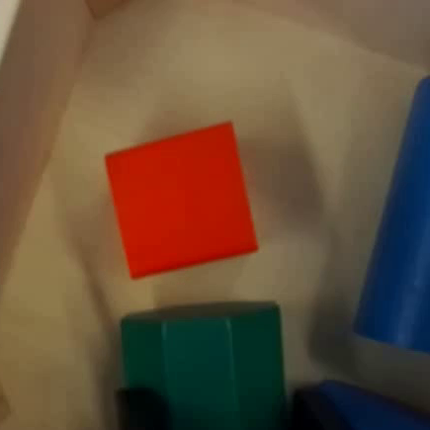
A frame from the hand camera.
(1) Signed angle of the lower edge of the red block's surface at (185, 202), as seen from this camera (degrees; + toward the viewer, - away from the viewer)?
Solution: 6
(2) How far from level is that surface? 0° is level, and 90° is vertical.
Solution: 3°
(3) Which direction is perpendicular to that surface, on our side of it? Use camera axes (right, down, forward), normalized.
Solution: x=0.01, y=-0.09, z=-1.00
